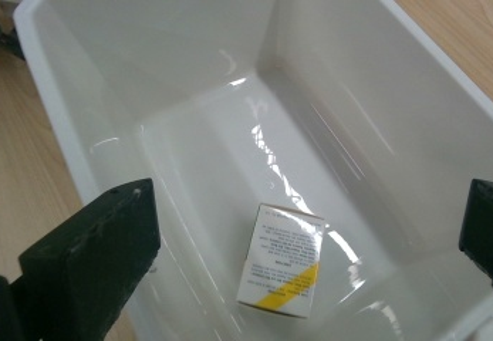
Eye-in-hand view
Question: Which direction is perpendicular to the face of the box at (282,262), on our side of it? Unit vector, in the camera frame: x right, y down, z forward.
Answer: x=-0.02, y=-0.35, z=-0.94

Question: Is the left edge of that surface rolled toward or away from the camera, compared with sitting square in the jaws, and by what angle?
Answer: Toward the camera by 4°.

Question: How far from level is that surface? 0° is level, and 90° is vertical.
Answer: 2°.

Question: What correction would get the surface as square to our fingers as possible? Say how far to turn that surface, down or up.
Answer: Turn it down by 39°.

